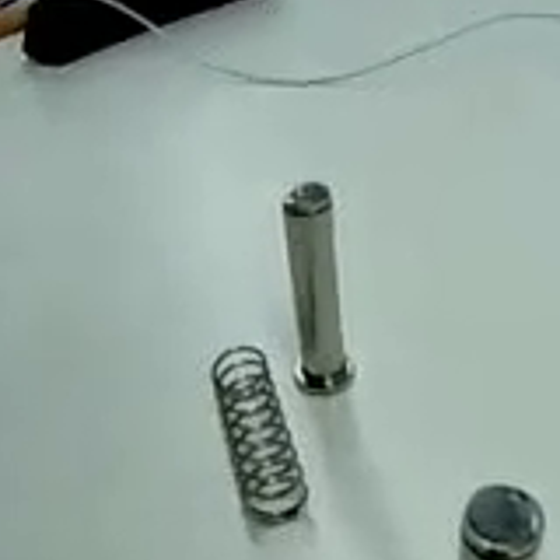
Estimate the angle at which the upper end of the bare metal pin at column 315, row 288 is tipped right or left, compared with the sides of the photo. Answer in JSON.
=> {"direction": "left", "degrees": 6}
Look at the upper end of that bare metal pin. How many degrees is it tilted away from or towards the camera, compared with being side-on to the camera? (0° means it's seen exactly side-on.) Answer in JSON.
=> {"direction": "towards", "degrees": 37}
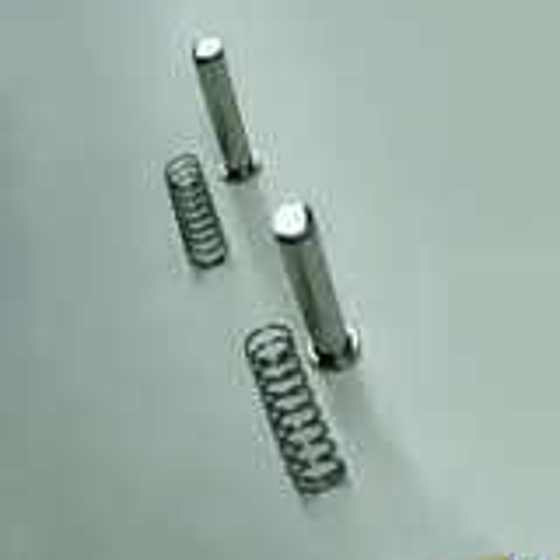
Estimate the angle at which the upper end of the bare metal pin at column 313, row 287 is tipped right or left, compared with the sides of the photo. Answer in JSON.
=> {"direction": "left", "degrees": 18}
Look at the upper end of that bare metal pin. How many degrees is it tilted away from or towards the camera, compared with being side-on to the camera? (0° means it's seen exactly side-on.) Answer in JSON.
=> {"direction": "towards", "degrees": 49}
